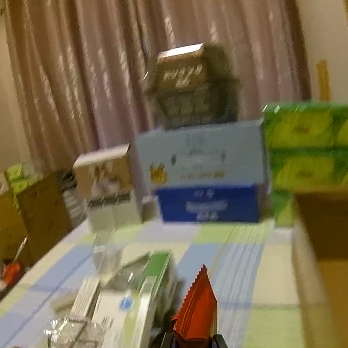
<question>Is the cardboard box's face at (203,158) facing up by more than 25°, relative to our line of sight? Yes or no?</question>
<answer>no</answer>
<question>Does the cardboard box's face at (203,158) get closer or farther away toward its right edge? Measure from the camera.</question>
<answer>closer</answer>
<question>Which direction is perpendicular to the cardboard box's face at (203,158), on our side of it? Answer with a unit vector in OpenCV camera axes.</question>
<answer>(-0.35, 0.28, -0.89)</answer>
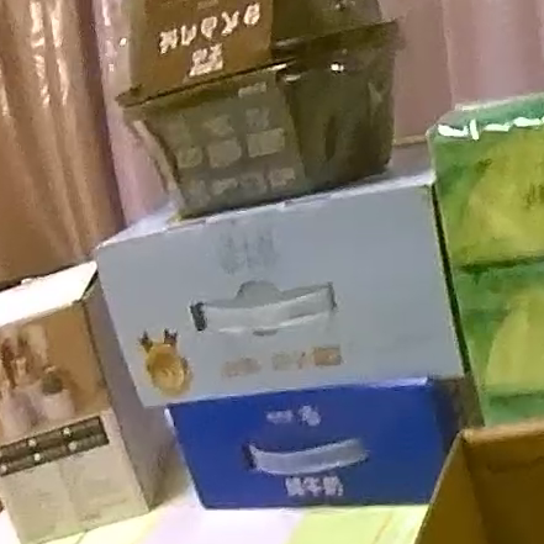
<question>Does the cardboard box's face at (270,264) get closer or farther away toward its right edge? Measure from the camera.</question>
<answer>closer</answer>
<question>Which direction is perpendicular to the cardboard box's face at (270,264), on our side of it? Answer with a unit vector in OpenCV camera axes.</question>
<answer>(-0.47, 0.33, -0.82)</answer>
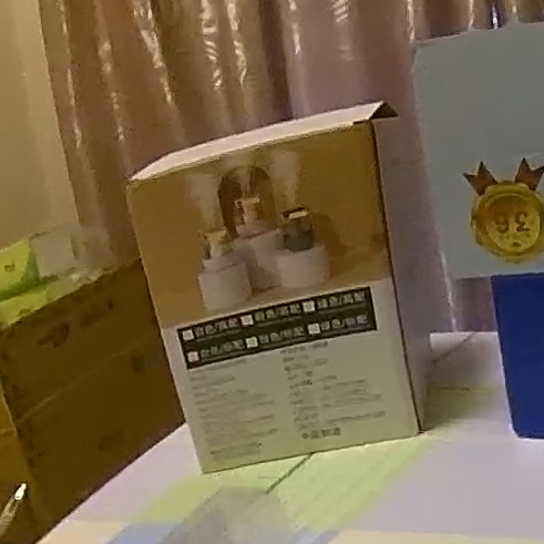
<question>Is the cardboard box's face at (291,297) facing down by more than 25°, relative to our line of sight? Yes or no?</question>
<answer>no</answer>
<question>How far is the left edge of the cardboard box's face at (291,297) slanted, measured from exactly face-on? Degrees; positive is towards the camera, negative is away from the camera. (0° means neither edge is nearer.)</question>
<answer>-13</answer>
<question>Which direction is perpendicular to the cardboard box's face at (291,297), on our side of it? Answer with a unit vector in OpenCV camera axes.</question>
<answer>(-0.25, 0.21, -0.95)</answer>
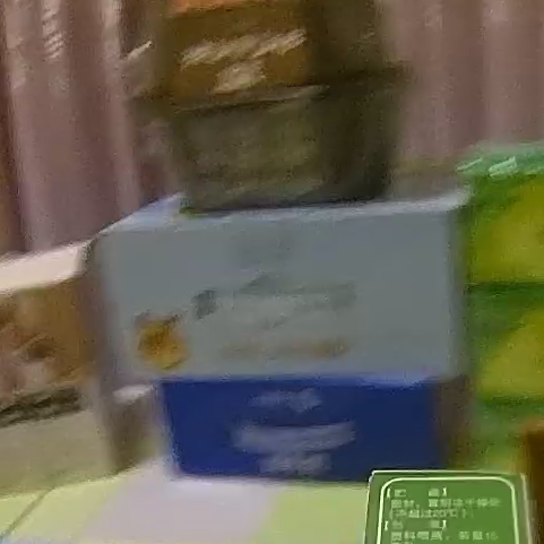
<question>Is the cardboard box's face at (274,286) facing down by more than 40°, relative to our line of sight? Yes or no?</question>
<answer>no</answer>
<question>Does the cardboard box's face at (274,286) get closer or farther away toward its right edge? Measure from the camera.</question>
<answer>closer</answer>
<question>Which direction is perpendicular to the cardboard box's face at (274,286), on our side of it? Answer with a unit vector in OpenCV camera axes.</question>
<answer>(-0.33, 0.28, -0.90)</answer>
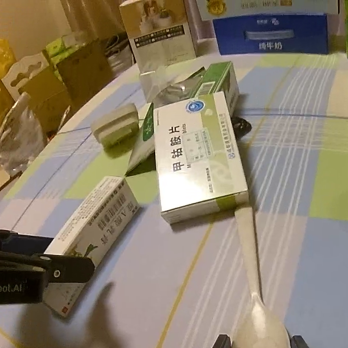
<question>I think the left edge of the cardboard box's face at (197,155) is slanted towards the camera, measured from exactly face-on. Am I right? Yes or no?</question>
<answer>no</answer>
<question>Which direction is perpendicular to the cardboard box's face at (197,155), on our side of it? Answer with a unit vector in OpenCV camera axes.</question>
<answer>(-0.30, -0.51, -0.81)</answer>
